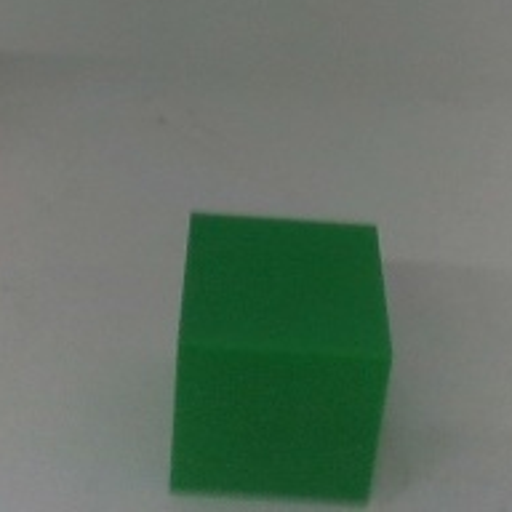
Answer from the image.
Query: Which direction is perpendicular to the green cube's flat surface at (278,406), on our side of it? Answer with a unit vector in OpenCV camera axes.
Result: (-0.01, 0.65, -0.76)
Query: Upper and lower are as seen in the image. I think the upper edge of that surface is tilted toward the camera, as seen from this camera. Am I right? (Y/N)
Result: Y
